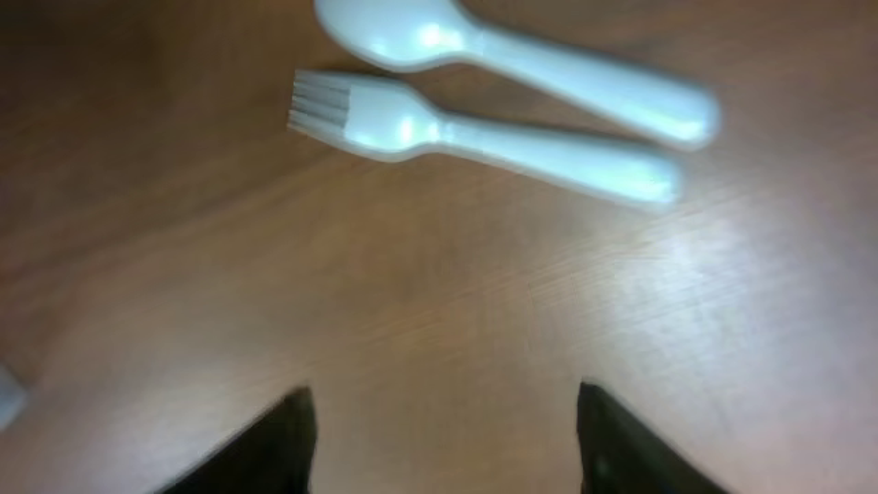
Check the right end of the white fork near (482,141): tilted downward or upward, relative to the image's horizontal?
Down
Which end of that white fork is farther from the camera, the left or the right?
Right
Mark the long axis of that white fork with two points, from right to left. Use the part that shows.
(683,181) and (290,104)
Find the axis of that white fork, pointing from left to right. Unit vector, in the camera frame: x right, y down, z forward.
x=0.98, y=0.16, z=0.11
